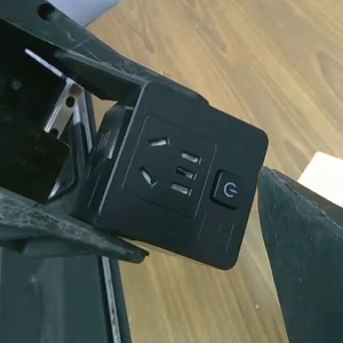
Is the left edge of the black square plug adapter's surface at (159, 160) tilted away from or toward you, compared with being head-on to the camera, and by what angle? toward by 16°
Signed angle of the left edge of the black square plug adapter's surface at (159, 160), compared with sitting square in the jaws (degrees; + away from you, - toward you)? -14
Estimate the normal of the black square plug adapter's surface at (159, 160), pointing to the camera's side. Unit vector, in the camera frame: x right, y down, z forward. (0.30, -0.08, -0.95)
